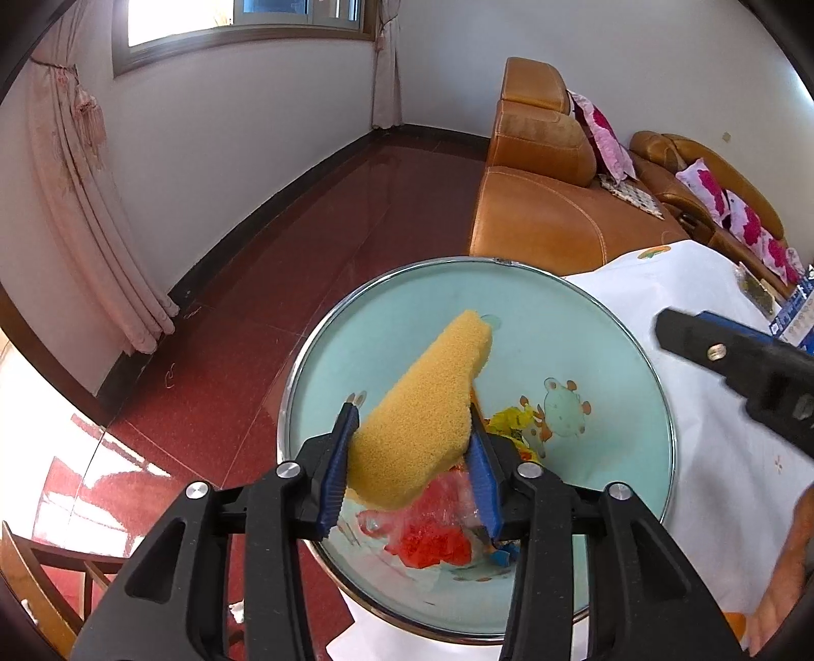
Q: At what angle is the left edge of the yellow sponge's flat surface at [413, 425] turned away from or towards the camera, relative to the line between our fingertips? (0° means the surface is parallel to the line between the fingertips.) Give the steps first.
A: Normal (right, down, forward): x=-0.10, y=-0.58, z=-0.81
Line between the fingertips: x=1.00, y=0.01, z=0.01
Result: Away by 6 deg
